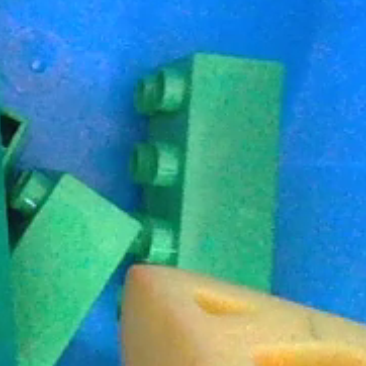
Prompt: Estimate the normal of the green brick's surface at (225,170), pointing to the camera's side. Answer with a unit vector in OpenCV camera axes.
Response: (0.34, 0.00, -0.94)

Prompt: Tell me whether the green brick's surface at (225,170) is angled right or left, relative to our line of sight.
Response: Right.

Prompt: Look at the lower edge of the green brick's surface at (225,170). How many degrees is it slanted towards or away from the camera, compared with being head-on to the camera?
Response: Towards by 1 deg.

